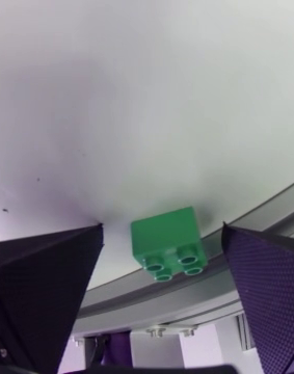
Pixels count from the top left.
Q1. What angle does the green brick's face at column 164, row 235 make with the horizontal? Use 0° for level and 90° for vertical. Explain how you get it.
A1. Normal (right, down, forward): x=-0.28, y=-0.61, z=-0.74
Up: x=0.08, y=0.72, z=-0.68
Result: 88°

